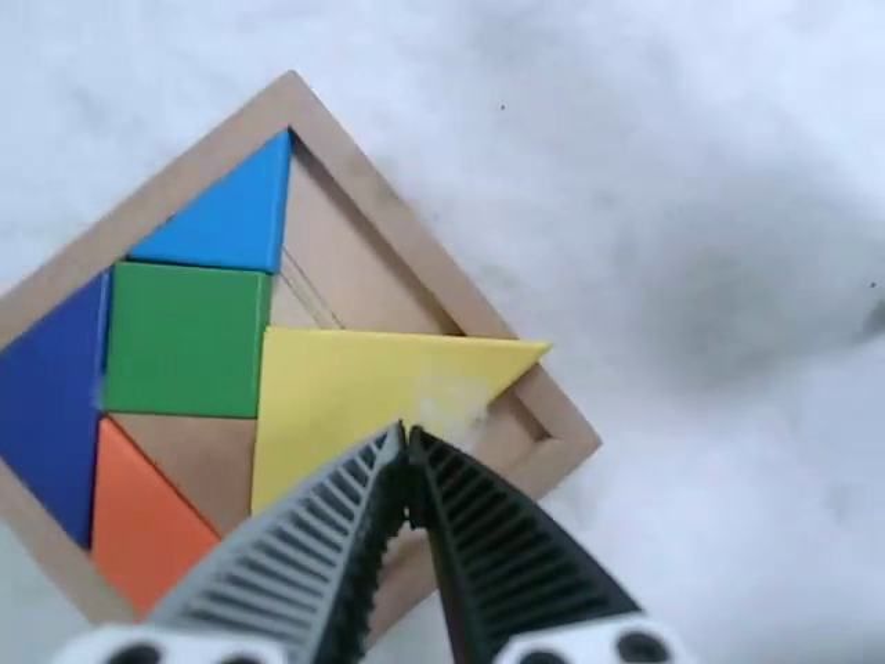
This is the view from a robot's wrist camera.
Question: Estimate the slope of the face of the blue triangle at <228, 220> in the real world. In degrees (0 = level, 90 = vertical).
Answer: 1°.

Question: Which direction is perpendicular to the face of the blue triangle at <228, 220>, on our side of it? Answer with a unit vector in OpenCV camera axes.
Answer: [0.05, -0.03, -1.00]

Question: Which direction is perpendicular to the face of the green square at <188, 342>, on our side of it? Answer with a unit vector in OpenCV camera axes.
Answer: [0.06, -0.01, -1.00]

